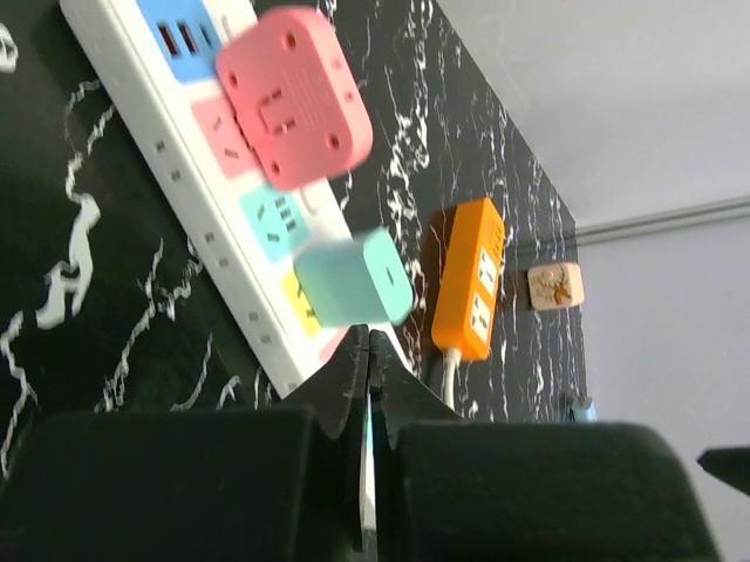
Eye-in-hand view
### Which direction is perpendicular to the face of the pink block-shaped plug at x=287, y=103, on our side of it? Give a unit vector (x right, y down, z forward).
x=-0.47, y=0.47, z=-0.75

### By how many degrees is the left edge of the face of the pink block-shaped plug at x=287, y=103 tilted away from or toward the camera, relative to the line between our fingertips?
28° away from the camera.

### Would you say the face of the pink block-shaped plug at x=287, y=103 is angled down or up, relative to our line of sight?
Down.

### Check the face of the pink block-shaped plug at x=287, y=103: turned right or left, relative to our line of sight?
Left.

